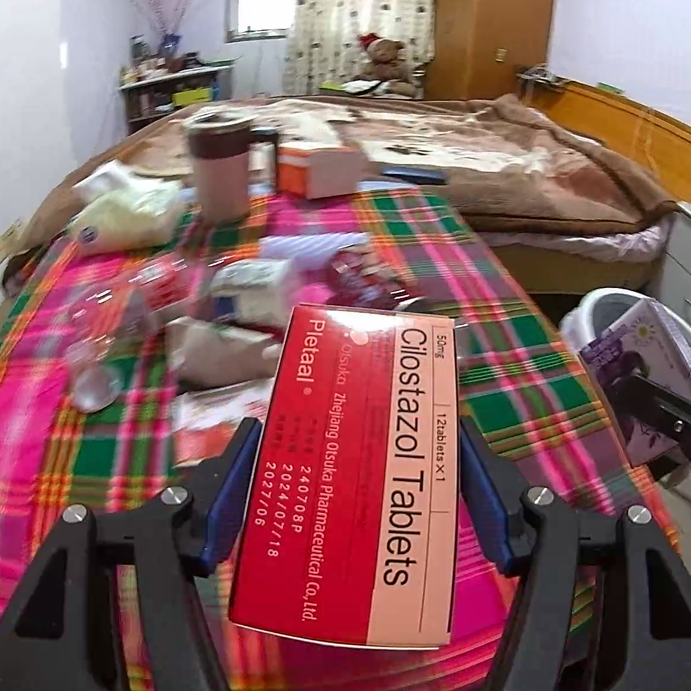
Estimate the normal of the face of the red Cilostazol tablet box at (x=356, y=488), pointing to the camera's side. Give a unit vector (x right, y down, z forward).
[-0.02, -0.58, -0.81]
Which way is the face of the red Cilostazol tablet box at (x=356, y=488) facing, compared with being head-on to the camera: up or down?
Up.
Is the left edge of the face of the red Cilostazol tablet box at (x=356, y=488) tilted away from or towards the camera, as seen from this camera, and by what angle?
0 degrees.
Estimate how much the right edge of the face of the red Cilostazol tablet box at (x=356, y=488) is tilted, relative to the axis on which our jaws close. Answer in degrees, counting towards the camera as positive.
1
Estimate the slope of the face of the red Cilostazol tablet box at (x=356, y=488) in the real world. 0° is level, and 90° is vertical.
9 degrees.
